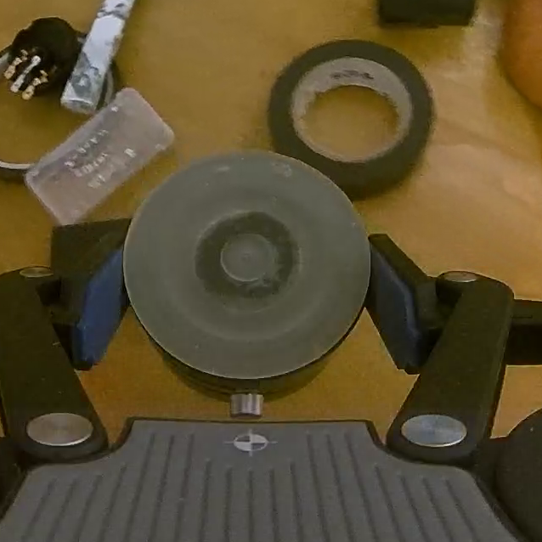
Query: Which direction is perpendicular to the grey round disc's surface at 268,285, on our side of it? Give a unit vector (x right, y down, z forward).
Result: x=0.05, y=-0.31, z=-0.95
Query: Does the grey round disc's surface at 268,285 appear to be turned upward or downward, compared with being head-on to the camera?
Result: Upward.
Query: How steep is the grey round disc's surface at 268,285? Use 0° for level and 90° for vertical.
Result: 9 degrees.
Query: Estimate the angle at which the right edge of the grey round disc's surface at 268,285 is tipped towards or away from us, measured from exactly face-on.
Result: Away from us by 3 degrees.
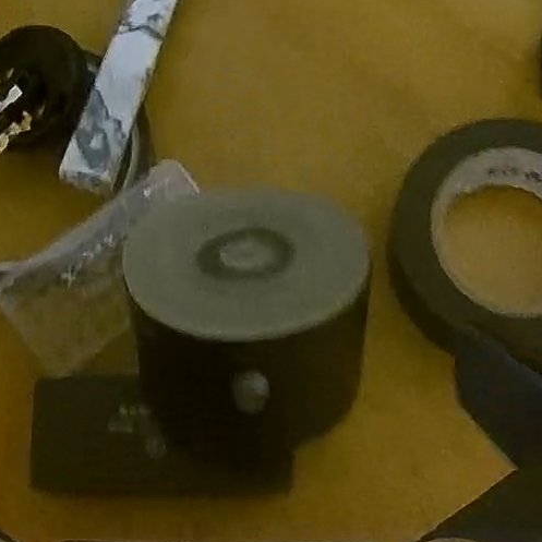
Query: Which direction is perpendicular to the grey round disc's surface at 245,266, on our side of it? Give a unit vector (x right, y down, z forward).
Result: x=-0.01, y=-0.71, z=-0.71
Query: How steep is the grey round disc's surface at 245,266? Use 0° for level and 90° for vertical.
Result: 25 degrees.
